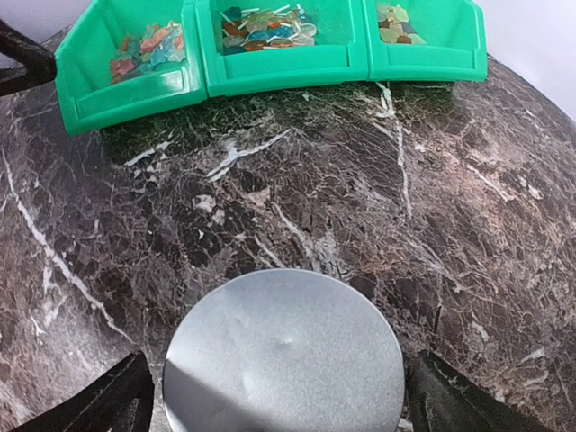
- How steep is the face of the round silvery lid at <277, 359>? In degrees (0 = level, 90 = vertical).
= 1 degree.
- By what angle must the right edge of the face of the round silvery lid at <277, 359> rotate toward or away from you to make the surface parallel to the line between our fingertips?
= Turn it 2 degrees away from me.
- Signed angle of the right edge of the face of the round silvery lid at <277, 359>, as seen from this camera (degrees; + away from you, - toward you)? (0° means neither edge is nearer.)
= -3
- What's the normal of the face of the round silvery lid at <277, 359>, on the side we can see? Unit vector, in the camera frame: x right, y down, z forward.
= [-0.02, -0.48, -0.88]
